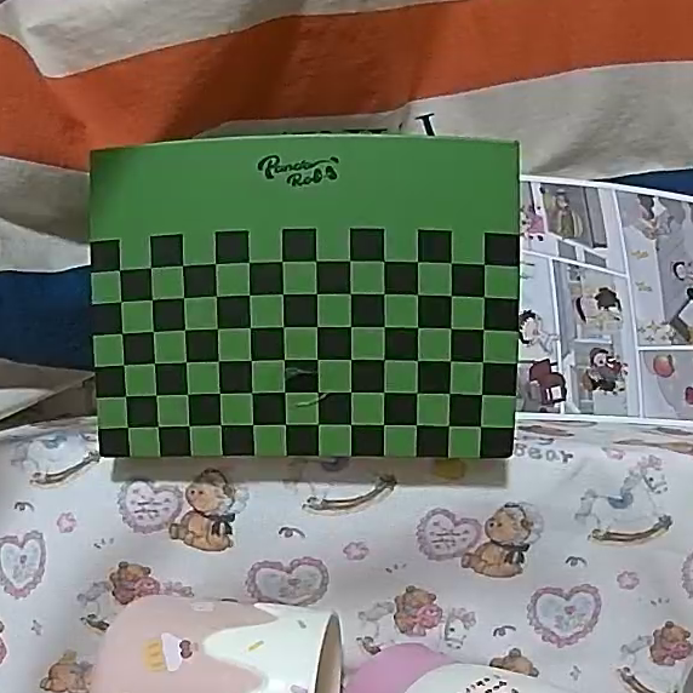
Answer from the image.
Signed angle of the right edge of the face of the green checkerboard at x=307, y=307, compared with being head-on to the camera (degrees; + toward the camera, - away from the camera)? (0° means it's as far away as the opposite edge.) 3
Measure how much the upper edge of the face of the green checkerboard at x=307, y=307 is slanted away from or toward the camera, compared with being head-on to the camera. toward the camera by 1 degree
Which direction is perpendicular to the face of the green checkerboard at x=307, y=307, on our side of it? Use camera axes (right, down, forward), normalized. [0.00, 0.07, -1.00]
